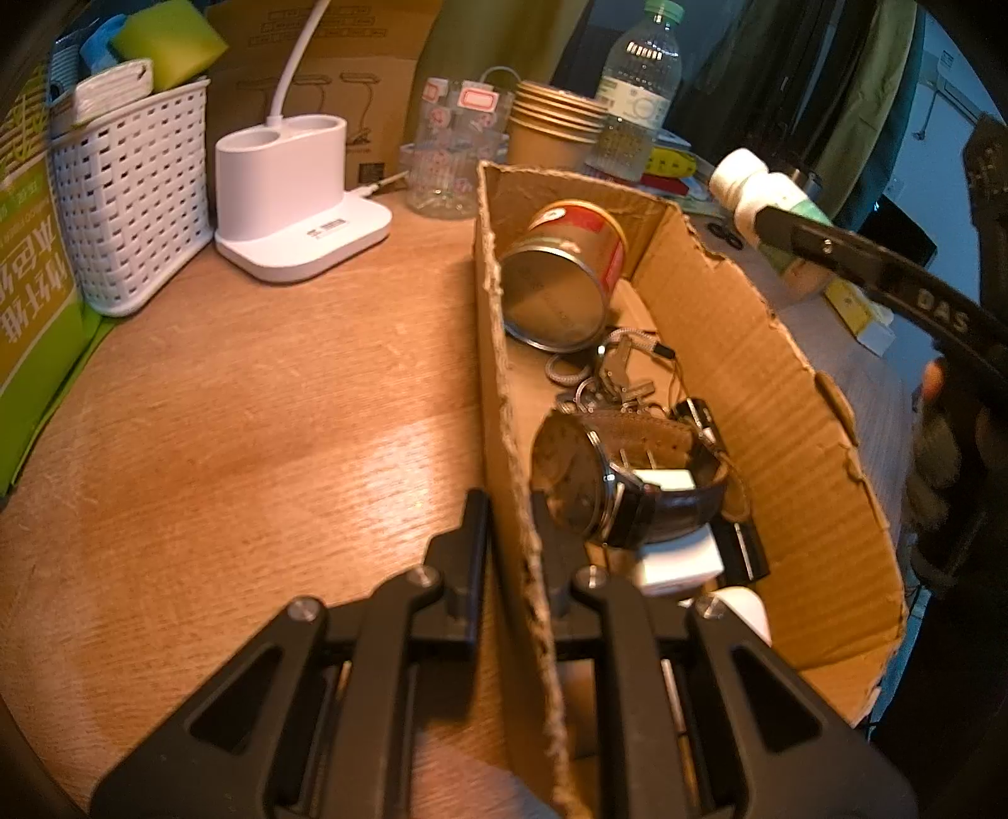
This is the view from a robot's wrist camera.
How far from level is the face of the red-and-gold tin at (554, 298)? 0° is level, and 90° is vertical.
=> 87°
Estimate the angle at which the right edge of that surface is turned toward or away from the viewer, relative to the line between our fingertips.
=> Toward the viewer by 16°
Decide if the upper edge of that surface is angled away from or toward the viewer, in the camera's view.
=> Toward the viewer
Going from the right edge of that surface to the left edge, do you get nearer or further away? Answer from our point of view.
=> Further away
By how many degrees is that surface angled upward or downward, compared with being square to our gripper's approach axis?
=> Downward by 35°
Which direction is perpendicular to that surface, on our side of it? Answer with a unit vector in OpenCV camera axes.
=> (-0.27, 0.75, -0.61)
